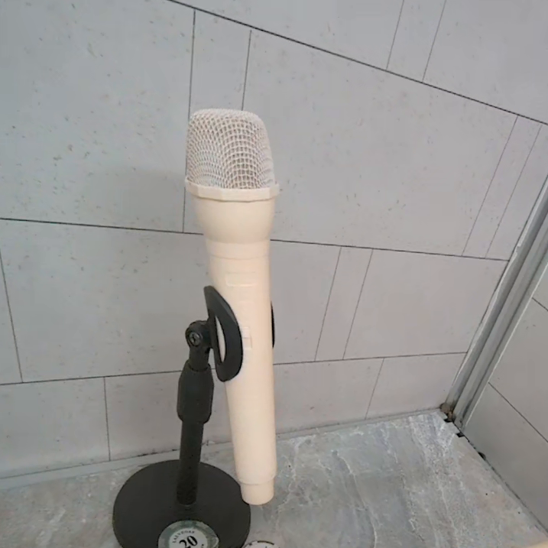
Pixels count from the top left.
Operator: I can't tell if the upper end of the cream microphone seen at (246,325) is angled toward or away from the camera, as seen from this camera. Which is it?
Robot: toward the camera
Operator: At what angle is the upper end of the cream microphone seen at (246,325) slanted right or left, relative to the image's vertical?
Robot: left by 6 degrees
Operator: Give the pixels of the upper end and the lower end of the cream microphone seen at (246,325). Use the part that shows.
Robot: (224,109) and (264,503)
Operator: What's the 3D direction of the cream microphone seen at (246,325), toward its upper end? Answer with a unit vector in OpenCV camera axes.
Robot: [-0.04, -0.95, -0.30]
